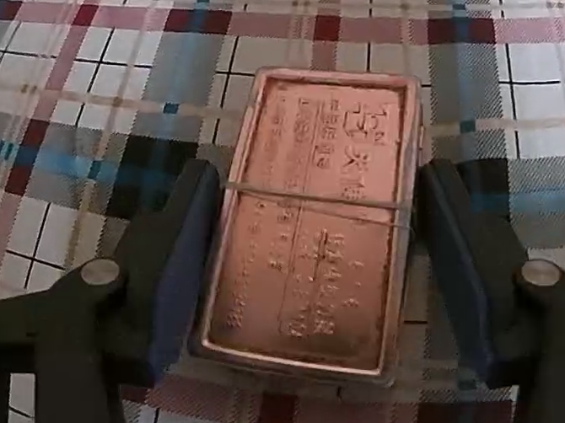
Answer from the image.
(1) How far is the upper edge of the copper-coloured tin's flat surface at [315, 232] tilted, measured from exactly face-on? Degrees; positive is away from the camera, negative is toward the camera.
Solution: 16
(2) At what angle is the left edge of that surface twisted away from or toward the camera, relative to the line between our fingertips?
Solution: Away by 4°
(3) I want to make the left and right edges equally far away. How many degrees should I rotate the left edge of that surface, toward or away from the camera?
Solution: Turn it toward the camera by 4°
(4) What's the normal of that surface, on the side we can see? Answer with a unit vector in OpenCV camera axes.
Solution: [-0.12, -0.31, -0.94]
